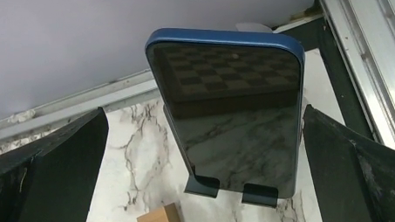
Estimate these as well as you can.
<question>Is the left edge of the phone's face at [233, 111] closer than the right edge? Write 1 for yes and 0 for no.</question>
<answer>0</answer>
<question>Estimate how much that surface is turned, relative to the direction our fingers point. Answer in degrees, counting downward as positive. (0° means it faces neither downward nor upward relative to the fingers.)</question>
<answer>0</answer>
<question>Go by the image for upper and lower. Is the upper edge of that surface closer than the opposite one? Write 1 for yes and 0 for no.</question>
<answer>1</answer>
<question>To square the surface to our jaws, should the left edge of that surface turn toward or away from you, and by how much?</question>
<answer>Turn it 10° toward me.</answer>
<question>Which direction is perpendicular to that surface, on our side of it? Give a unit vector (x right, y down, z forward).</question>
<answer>x=-0.20, y=0.82, z=-0.54</answer>
